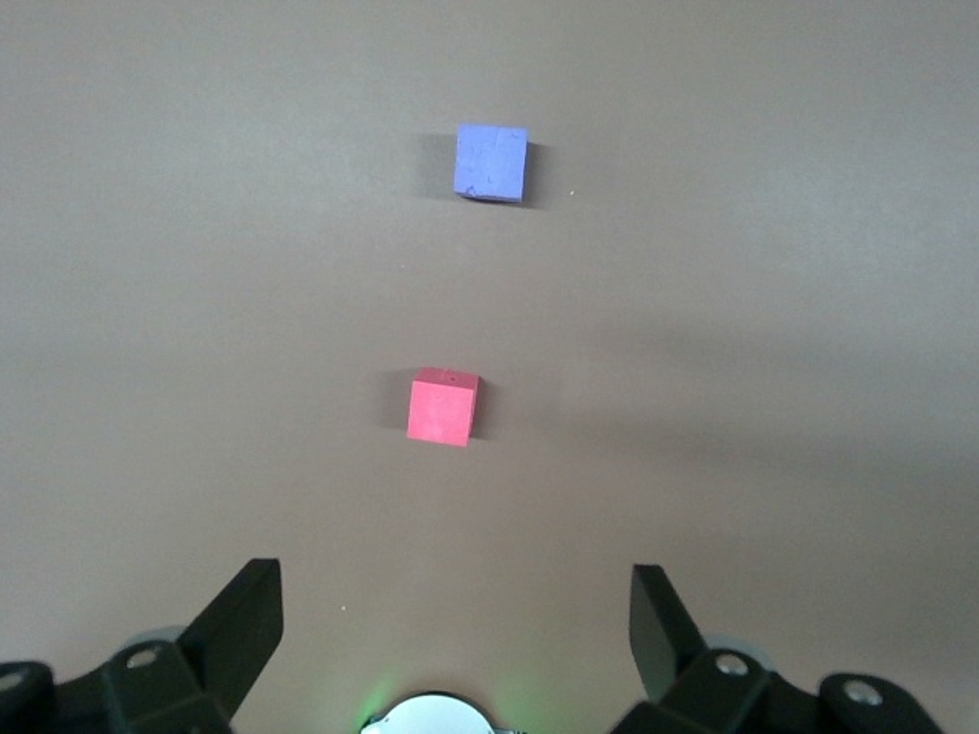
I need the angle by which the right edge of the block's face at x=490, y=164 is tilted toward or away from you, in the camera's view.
Toward by 2°
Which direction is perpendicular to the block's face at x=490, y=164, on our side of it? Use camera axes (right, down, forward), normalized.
(-0.03, 0.19, -0.98)
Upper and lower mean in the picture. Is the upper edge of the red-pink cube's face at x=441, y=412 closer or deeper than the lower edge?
Closer
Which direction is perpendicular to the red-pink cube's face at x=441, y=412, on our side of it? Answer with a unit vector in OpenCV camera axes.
(-0.06, 0.22, -0.97)
